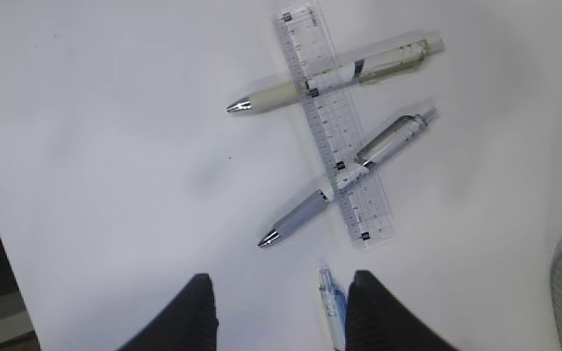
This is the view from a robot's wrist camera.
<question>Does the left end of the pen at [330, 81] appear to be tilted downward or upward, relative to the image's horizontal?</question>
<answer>Down.</answer>
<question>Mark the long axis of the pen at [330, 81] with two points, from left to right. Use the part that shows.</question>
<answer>[226, 110] and [443, 47]</answer>
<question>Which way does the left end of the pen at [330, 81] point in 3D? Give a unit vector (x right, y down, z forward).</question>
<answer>[-0.96, 0.28, -0.04]</answer>
